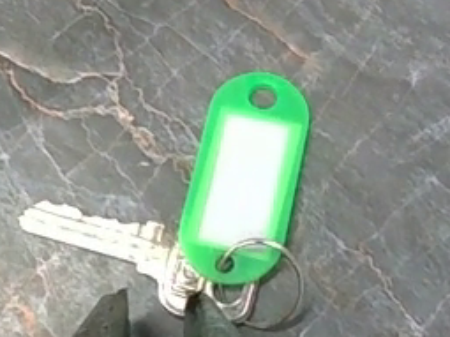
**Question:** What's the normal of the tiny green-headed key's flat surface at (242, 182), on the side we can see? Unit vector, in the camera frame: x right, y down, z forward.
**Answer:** (0.01, -0.37, -0.93)

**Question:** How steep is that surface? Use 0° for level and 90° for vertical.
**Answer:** 1 degree

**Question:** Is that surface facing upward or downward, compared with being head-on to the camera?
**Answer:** up

